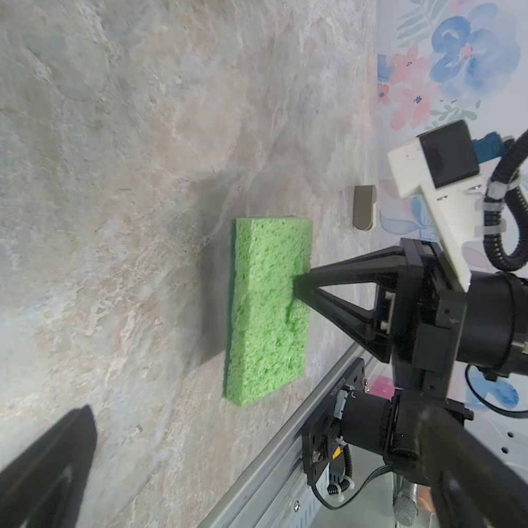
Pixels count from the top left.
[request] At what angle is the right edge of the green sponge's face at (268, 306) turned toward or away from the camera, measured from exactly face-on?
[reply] 49 degrees away from the camera.
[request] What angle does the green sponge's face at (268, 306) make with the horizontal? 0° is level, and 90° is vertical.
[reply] 11 degrees.
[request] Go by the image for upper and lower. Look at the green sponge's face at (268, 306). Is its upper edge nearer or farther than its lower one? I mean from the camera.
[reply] Nearer.
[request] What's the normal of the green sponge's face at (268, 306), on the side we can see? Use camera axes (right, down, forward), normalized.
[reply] (0.73, 0.15, -0.67)
